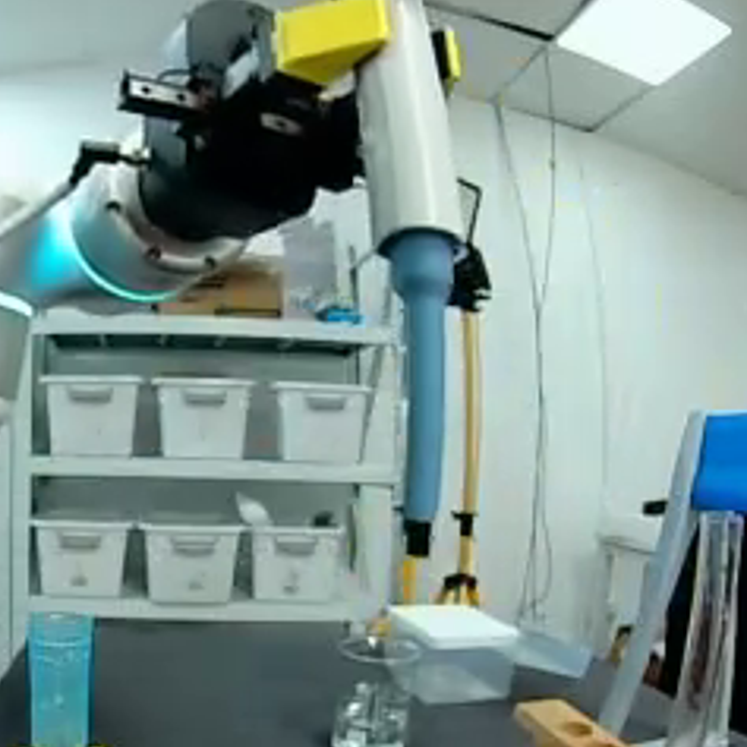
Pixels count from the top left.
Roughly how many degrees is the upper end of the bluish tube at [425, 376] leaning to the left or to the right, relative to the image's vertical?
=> 0°.
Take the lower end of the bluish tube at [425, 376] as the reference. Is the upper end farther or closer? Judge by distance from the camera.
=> Farther.
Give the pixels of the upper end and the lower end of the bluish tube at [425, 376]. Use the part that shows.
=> [419, 231] and [419, 522]
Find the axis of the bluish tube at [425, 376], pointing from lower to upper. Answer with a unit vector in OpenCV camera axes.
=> x=0.03, y=-0.99, z=0.17
